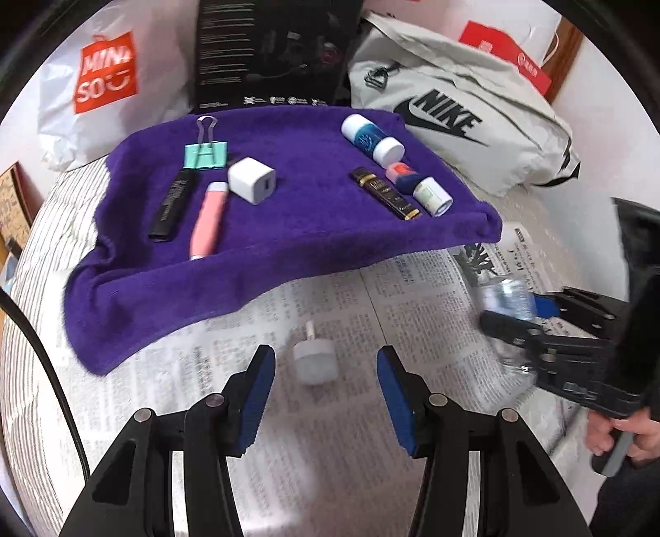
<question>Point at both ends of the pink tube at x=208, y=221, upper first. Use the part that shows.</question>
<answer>x=220, y=181 and x=199, y=261</answer>
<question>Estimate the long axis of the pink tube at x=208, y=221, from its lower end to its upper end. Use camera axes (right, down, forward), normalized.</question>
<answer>(-0.08, -0.85, 0.52)</answer>
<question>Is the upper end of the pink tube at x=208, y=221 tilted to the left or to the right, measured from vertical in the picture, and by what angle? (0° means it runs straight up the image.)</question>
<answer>15 degrees right</answer>
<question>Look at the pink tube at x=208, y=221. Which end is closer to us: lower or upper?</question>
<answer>lower</answer>
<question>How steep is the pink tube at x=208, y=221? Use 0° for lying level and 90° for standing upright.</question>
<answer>0 degrees</answer>
